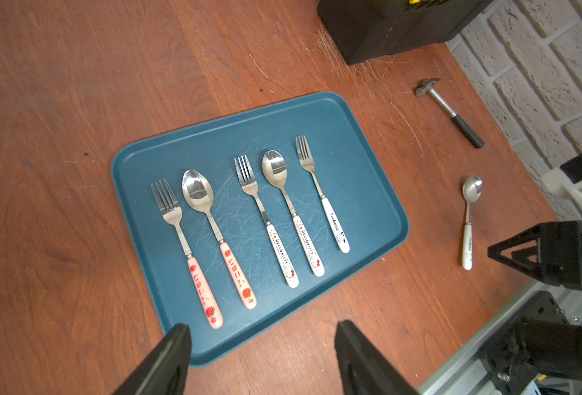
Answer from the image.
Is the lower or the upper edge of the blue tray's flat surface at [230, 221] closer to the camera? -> Lower
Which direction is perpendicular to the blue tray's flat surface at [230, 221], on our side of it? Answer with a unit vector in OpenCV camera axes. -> (0.34, -0.29, -0.89)
